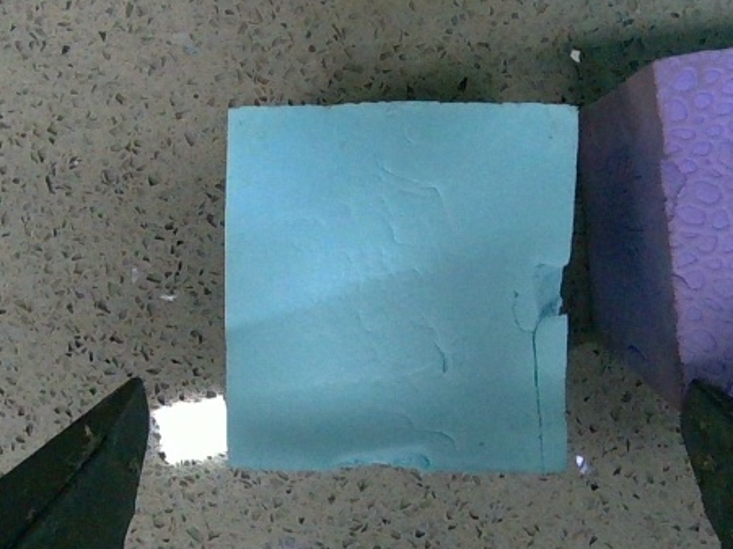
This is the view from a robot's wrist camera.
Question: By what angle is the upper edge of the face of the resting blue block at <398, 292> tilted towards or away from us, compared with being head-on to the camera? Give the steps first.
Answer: Normal (right, down, forward): (-0.04, 0.09, -1.00)
Result: towards by 7°

